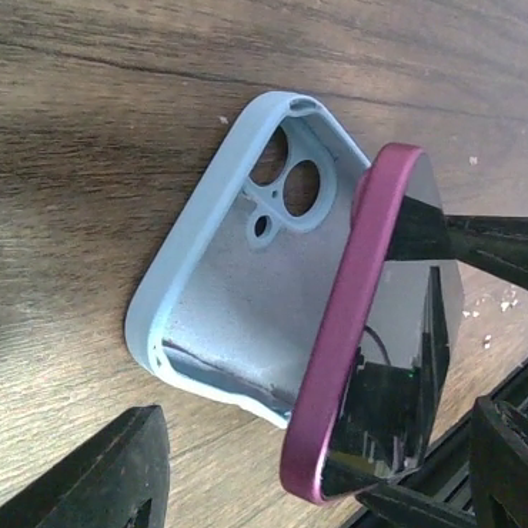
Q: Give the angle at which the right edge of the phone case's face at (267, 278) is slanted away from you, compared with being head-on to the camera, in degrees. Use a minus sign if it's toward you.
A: 46
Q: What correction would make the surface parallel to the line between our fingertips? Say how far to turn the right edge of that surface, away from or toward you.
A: Turn it toward me by 49 deg
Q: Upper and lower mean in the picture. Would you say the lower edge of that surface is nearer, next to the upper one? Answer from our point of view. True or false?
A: False
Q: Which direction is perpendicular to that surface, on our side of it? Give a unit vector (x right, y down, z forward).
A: x=0.69, y=0.23, z=-0.68
